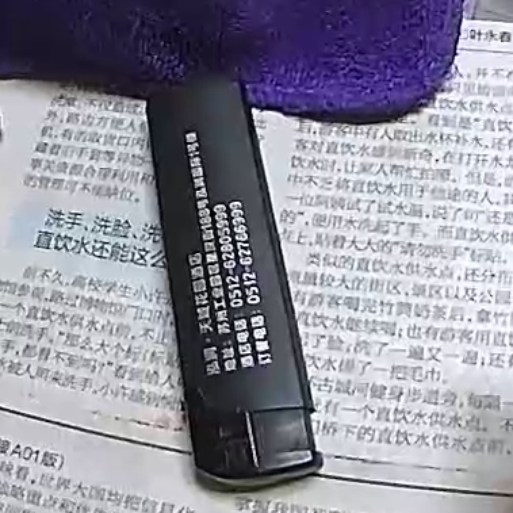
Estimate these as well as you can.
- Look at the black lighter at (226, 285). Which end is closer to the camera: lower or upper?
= The lower end.
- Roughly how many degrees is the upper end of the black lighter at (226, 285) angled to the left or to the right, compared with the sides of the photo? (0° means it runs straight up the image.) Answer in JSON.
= {"direction": "left", "degrees": 8}
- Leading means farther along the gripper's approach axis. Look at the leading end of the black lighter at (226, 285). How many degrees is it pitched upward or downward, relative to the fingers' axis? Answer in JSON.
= {"direction": "up", "degrees": 40}
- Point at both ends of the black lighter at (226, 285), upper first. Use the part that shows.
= (196, 80) and (255, 488)
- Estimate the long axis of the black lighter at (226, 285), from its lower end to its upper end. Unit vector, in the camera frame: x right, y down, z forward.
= (-0.15, -0.92, 0.35)
